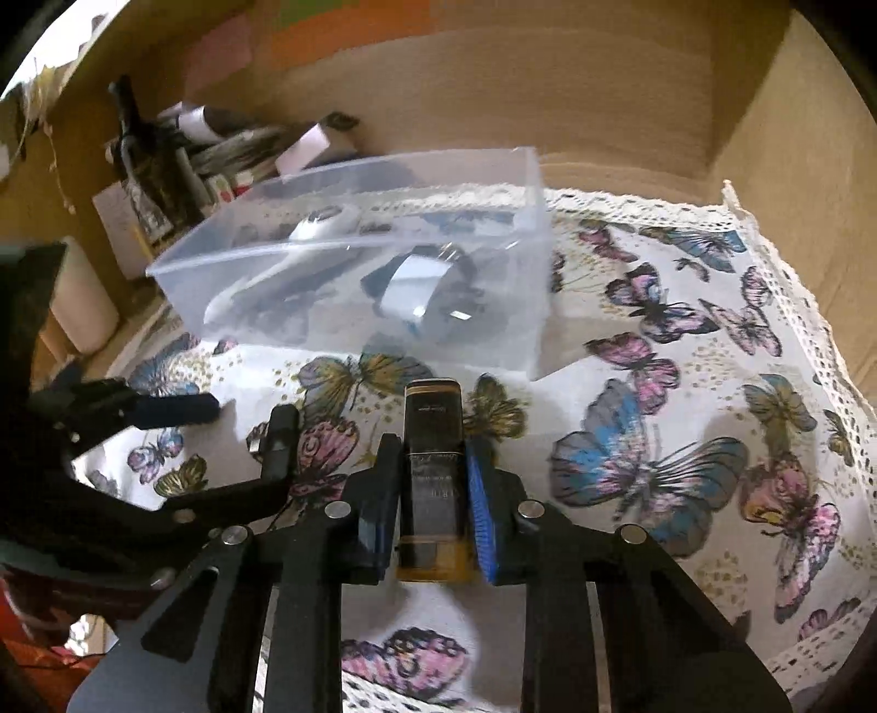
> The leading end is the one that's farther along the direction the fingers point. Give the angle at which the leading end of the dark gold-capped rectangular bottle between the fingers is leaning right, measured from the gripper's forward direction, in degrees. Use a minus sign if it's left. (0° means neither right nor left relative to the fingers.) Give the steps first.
Ends: upper (431, 378); lower (439, 582)
Axis, lower to upper (right, down, forward): (-0.04, -0.75, 0.66)
Fingers: (-0.03, -0.23, 0.97)
Result: -2
